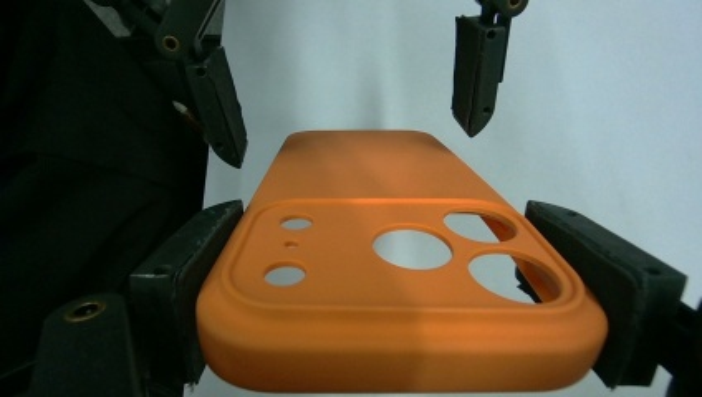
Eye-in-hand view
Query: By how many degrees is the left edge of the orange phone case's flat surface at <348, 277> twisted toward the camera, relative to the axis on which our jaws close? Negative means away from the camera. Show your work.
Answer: Normal (right, down, forward): x=0.01, y=-0.86, z=-0.51
Line between the fingertips: x=1.00, y=0.01, z=0.01
Result: 0
